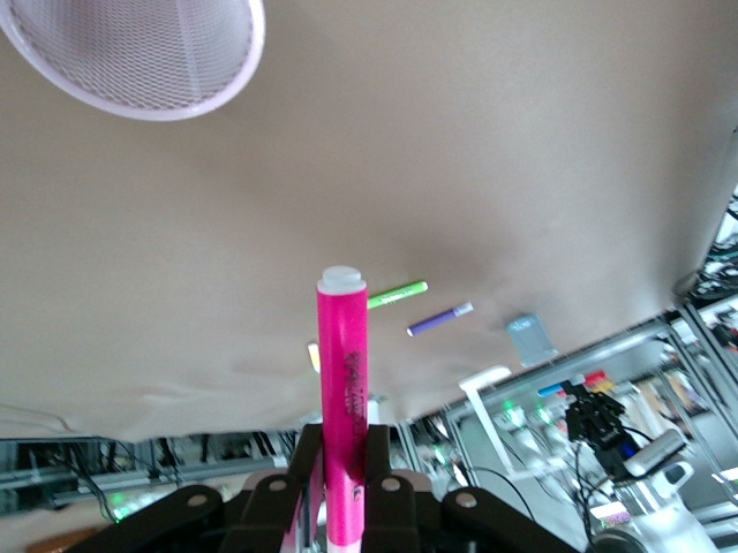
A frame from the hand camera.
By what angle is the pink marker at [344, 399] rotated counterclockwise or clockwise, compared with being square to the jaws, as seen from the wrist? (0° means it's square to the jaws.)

clockwise by 3 degrees

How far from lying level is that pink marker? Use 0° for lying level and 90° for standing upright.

41 degrees

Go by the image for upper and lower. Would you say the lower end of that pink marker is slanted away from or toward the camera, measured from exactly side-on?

away from the camera

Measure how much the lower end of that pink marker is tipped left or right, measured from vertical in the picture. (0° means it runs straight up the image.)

0 degrees

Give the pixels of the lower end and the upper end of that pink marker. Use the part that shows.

[344, 552] and [345, 266]

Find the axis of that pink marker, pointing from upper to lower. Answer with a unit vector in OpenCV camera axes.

[-0.02, 0.95, 0.32]

